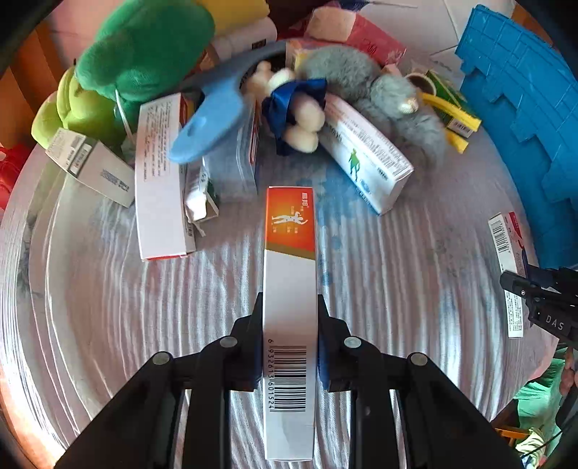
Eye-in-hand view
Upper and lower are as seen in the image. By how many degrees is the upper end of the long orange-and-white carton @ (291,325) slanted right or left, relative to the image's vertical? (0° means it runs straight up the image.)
0°

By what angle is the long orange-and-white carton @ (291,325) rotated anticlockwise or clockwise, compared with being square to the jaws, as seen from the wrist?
0°

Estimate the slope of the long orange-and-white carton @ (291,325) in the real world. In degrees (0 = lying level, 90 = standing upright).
5°

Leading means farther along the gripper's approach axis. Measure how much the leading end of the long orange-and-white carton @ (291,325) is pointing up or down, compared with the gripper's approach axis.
59° up

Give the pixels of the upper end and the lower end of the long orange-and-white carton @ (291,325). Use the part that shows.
(291,186) and (289,461)

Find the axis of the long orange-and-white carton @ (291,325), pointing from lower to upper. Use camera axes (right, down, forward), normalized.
(0.00, -0.95, 0.31)

